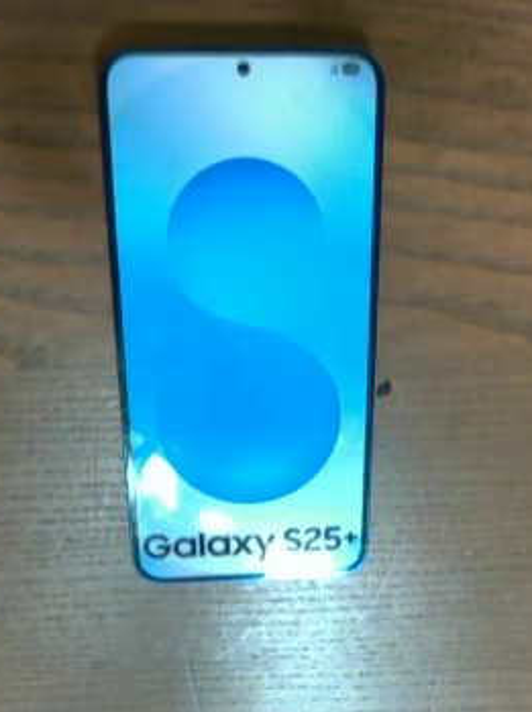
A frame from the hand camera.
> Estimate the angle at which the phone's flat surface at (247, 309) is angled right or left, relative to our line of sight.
3 degrees right
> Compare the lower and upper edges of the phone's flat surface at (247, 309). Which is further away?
lower
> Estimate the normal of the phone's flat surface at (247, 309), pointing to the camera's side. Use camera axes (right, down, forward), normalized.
[0.08, 0.26, -0.96]
